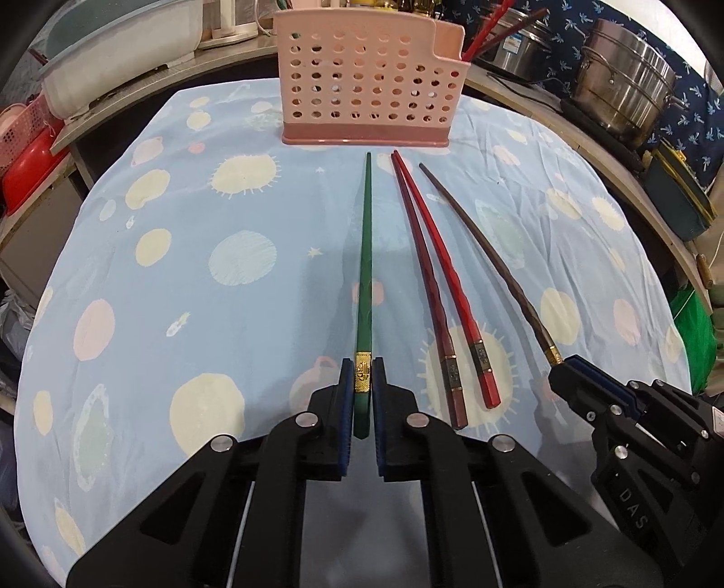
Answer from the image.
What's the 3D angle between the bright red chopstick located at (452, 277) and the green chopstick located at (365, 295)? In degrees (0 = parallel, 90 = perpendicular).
13°
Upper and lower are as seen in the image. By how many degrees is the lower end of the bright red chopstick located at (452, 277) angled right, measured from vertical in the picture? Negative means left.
21
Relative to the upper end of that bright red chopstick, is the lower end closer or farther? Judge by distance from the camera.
closer
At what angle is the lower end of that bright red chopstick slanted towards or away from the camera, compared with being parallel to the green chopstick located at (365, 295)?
11° away
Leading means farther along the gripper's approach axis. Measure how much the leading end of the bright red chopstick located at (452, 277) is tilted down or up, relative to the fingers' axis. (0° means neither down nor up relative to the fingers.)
44° up
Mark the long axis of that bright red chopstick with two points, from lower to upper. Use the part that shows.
(494, 408) and (395, 152)
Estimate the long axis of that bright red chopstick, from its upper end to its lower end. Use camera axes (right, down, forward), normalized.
x=0.17, y=0.85, z=-0.50
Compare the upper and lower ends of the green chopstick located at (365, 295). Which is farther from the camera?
upper
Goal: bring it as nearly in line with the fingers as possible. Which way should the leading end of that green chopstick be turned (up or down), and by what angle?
turn it 37° down
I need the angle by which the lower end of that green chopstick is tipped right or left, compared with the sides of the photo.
2° left
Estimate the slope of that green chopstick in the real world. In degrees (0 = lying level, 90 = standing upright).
7°
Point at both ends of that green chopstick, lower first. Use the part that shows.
(360, 438) and (369, 152)
